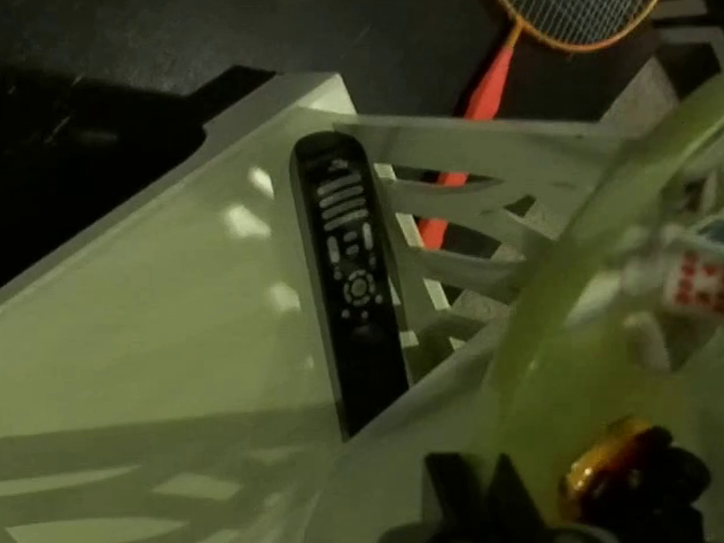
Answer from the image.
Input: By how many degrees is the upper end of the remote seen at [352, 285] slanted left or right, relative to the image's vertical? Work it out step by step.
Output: Ends: upper [322, 131]; lower [381, 430]
Result: 11 degrees left
